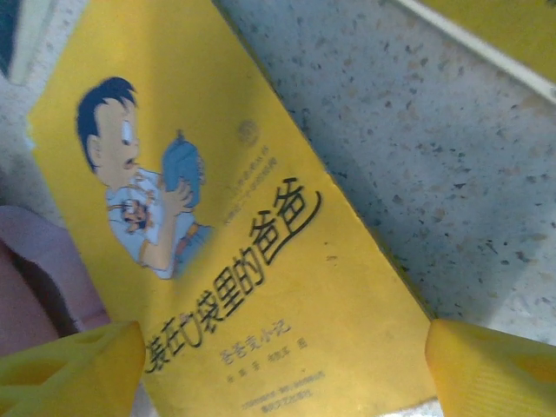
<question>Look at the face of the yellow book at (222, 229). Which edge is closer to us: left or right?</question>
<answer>right</answer>
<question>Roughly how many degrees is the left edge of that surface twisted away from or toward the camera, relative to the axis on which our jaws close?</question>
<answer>away by 29 degrees</answer>
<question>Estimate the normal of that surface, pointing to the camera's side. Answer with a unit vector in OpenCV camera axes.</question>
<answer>(-0.49, 0.12, -0.86)</answer>
